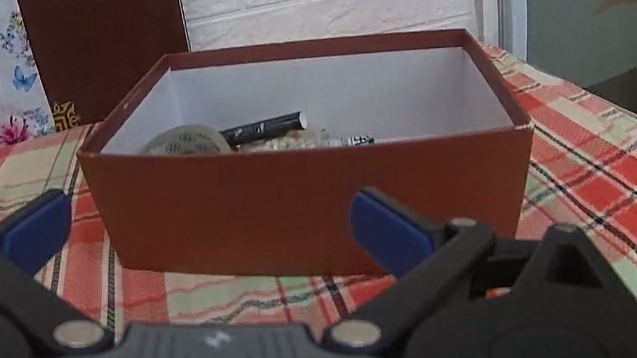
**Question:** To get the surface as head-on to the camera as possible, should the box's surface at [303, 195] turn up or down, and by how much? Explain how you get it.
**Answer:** Normal (right, down, forward): (-0.05, 0.60, -0.80)
Result: turn it up by 39°

